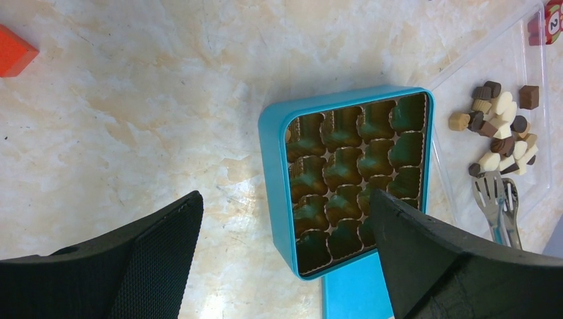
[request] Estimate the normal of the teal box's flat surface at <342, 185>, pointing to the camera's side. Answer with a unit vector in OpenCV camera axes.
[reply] (0.32, 0.23, -0.92)
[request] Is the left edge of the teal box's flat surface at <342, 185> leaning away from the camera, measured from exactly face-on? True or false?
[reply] False.
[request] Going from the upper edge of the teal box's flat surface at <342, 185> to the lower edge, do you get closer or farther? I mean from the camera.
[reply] Farther.
